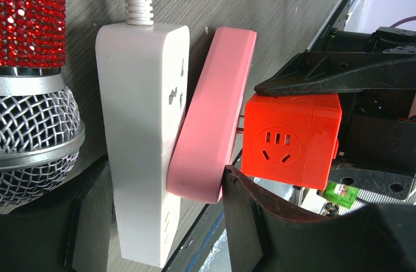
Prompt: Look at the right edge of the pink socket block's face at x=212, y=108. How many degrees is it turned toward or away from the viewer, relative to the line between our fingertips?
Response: 5° toward

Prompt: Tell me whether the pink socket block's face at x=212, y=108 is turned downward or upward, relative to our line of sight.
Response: Up

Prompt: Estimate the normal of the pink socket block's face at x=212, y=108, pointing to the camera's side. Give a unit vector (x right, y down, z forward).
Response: (0.03, -0.45, -0.89)

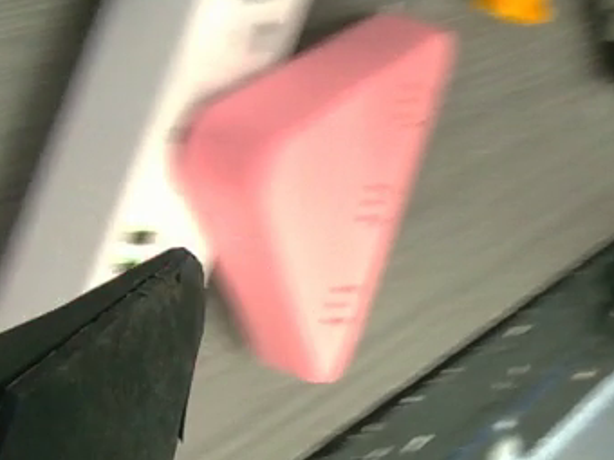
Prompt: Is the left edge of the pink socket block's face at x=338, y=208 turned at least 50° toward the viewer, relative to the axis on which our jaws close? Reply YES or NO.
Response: YES

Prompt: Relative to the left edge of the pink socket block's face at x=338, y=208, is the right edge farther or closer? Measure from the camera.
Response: Farther

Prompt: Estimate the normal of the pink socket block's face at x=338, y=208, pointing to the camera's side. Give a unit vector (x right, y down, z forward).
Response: (0.84, 0.32, -0.44)

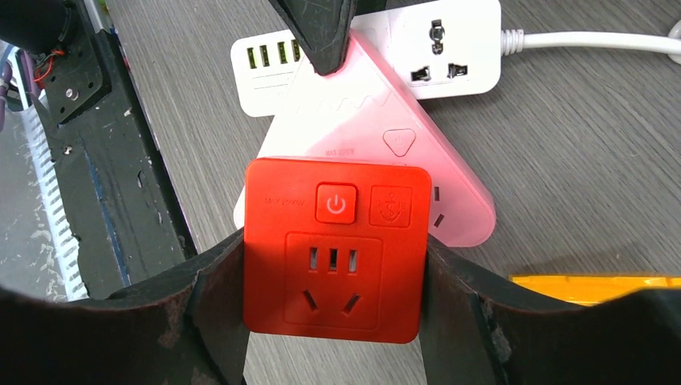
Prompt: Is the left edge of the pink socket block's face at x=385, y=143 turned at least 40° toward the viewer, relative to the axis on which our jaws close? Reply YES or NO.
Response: NO

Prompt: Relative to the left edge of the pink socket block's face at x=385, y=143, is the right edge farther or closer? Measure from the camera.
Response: Closer

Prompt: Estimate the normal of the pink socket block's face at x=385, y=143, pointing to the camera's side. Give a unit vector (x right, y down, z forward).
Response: (-0.32, 0.24, -0.92)

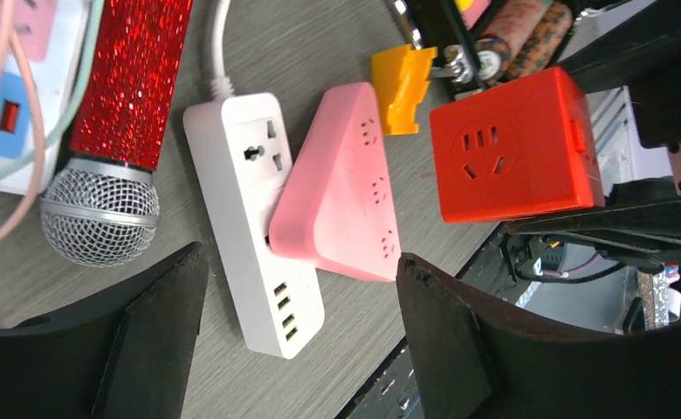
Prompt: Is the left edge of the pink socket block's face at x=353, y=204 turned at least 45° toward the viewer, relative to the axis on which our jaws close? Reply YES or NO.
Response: YES

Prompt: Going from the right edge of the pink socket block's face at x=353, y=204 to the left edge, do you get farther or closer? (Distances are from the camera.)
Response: Closer

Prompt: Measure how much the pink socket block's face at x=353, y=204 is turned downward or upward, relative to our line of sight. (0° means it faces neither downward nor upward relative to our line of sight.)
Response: 5° up

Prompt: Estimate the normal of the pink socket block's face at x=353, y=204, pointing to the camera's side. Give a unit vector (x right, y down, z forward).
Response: (0.87, -0.03, -0.50)

